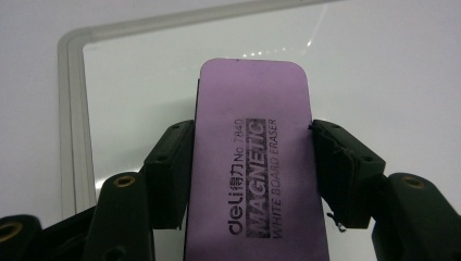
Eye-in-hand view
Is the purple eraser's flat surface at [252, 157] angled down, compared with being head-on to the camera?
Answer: no
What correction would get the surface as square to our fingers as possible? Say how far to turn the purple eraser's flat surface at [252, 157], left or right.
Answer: turn it 4 degrees left
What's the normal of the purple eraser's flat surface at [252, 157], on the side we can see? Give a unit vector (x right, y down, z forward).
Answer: (0.05, -0.43, -0.90)
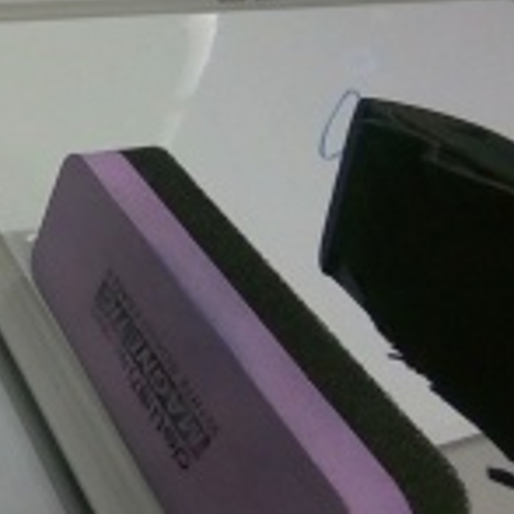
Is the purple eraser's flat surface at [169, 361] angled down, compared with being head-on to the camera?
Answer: yes
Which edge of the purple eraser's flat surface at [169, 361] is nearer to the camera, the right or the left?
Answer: right
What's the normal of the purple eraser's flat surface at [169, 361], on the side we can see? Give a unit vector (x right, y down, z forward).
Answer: (-0.72, 0.10, -0.69)
